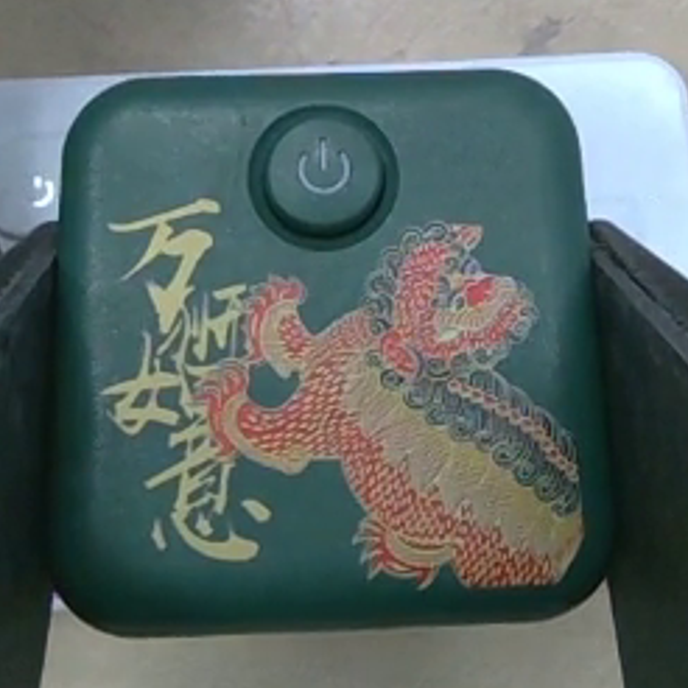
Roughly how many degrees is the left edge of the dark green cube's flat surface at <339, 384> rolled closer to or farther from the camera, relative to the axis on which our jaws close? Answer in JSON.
{"direction": "closer", "degrees": 1}
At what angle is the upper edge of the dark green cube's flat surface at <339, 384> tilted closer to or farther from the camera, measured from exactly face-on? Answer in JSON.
{"direction": "farther", "degrees": 5}
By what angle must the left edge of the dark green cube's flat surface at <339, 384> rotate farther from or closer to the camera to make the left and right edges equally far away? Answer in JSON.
{"turn": "farther", "degrees": 1}
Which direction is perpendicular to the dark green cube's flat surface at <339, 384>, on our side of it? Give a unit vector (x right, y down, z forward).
[0.01, -0.11, -0.99]
